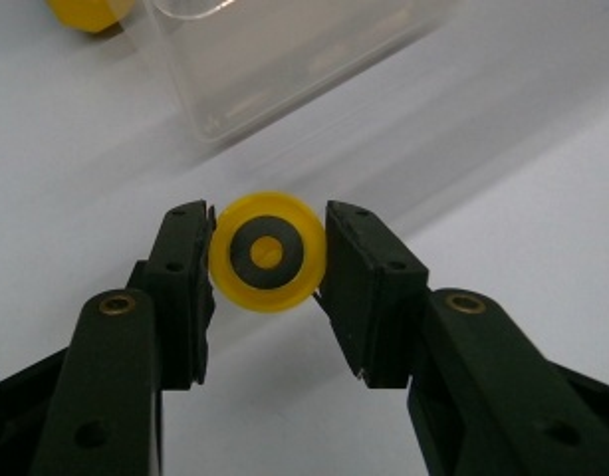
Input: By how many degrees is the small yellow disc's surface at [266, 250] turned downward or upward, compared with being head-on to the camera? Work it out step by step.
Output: Normal (right, down, forward): x=0.06, y=0.04, z=-1.00
Result: 4° downward
